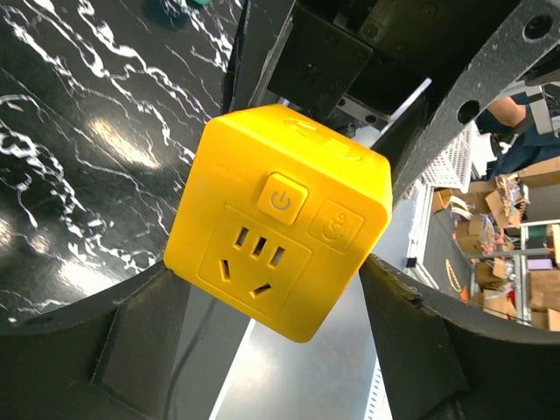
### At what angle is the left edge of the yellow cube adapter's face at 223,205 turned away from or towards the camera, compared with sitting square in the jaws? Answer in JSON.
{"direction": "away", "degrees": 13}

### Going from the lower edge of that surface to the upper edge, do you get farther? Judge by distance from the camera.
No

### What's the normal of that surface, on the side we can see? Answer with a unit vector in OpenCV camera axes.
(-0.24, 0.32, -0.92)

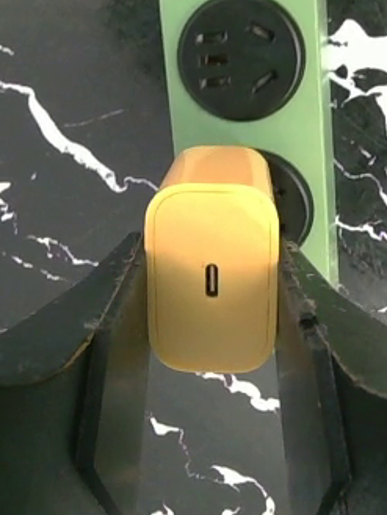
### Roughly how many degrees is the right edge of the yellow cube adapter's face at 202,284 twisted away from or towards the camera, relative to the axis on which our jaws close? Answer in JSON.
{"direction": "towards", "degrees": 2}

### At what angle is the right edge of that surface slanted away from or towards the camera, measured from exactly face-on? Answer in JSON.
{"direction": "towards", "degrees": 5}

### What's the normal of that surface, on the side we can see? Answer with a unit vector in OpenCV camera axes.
(-0.09, 0.41, -0.91)

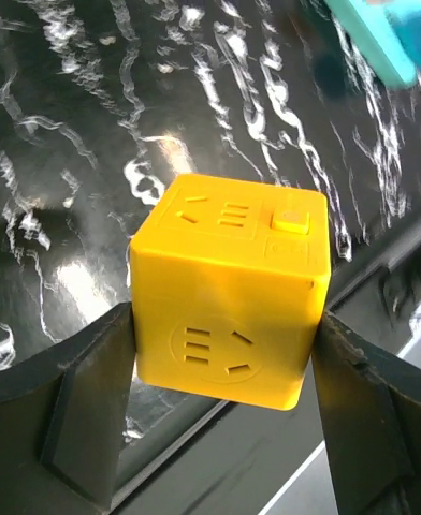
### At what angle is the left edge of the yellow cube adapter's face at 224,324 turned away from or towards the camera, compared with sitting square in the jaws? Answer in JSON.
{"direction": "away", "degrees": 7}

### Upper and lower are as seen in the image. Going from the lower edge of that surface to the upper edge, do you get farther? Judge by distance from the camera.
No

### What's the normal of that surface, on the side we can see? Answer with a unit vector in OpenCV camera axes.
(-0.17, 0.50, -0.85)

